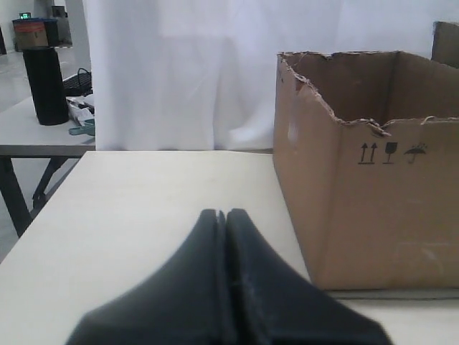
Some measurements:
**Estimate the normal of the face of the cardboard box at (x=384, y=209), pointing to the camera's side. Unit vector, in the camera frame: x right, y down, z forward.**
[0.00, 0.48, -0.88]

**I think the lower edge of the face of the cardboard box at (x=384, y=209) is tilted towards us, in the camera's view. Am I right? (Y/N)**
N

